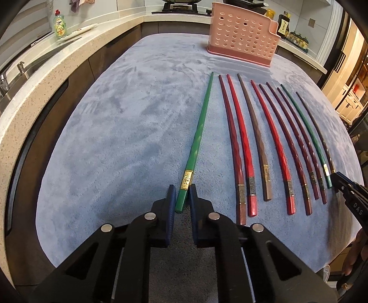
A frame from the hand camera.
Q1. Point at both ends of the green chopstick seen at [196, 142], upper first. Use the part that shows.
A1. [212, 72] and [178, 212]

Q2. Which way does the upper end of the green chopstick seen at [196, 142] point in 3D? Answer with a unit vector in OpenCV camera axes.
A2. (0.24, -0.82, 0.51)

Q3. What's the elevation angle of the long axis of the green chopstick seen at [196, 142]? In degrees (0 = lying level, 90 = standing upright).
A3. 1 deg

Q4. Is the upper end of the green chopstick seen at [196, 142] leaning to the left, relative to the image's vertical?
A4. no

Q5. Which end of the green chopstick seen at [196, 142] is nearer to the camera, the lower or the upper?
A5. the lower end

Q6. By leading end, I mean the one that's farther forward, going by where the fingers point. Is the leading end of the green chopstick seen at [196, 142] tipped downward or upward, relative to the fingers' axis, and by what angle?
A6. upward by 43 deg

